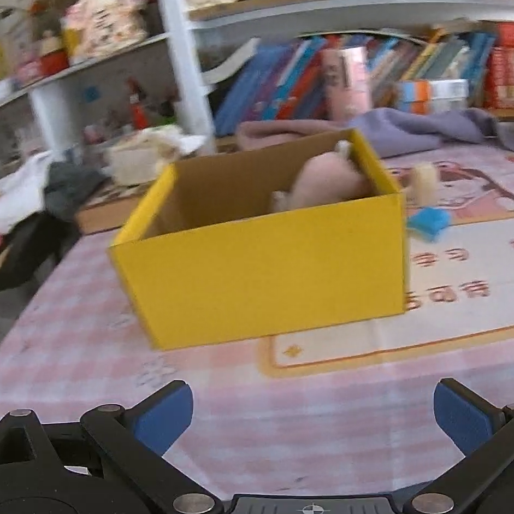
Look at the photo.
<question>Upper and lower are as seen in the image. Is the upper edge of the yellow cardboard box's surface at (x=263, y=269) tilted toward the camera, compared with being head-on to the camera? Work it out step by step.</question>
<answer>Normal (right, down, forward): (-0.03, 0.53, -0.85)
Result: yes</answer>
